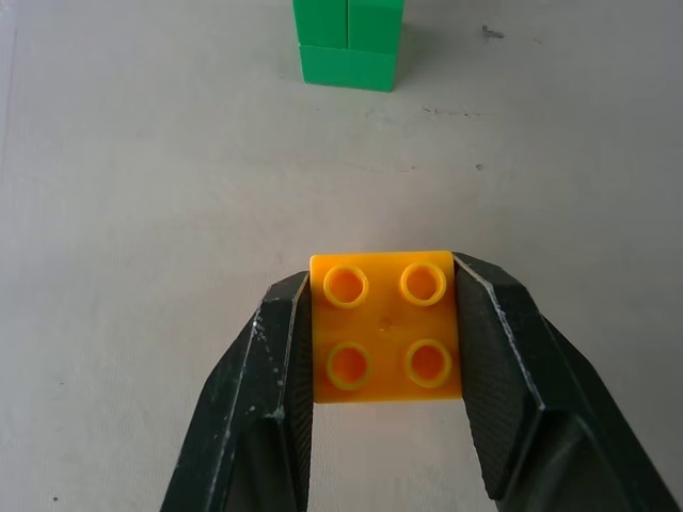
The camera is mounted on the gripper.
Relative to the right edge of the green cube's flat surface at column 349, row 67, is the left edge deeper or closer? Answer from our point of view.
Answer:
deeper
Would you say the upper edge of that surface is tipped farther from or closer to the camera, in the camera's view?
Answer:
closer
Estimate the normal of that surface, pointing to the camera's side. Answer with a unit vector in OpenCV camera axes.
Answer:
[-0.16, 0.85, -0.50]
